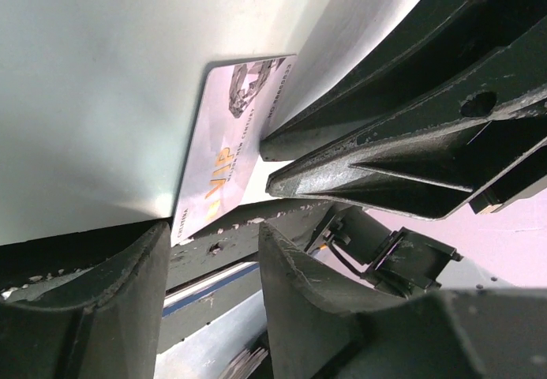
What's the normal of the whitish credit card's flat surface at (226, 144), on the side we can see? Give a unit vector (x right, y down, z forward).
(0.74, 0.59, -0.32)
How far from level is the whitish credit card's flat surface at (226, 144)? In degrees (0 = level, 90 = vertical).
1 deg
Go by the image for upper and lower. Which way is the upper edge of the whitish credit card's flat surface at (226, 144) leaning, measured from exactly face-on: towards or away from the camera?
towards the camera
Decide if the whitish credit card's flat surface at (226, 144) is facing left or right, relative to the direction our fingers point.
right
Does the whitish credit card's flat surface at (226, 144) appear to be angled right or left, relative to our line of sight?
right
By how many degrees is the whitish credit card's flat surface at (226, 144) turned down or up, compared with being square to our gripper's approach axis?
down by 3 deg
